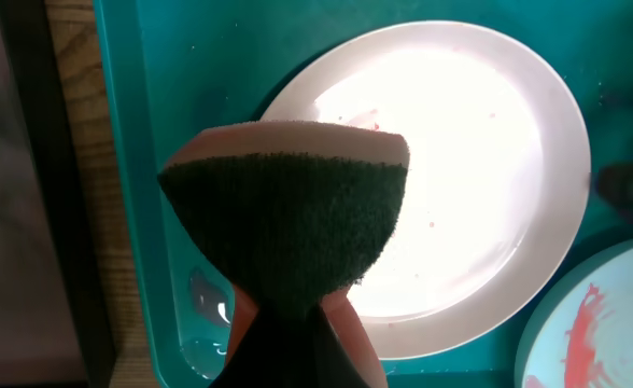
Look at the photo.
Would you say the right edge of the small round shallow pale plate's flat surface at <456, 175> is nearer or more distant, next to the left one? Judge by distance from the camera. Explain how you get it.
Normal (right, down, forward): (0.11, 0.33, -0.94)
Result: more distant
